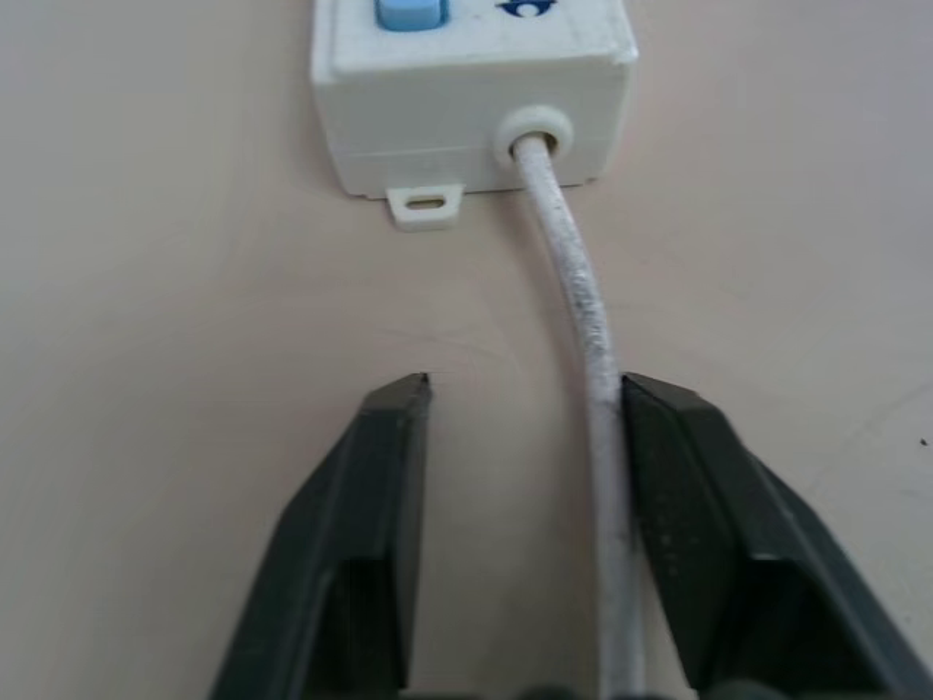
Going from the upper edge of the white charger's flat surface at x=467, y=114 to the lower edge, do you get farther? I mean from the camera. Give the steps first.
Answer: Normal (right, down, forward): (0.04, 0.86, -0.51)
Result: Yes
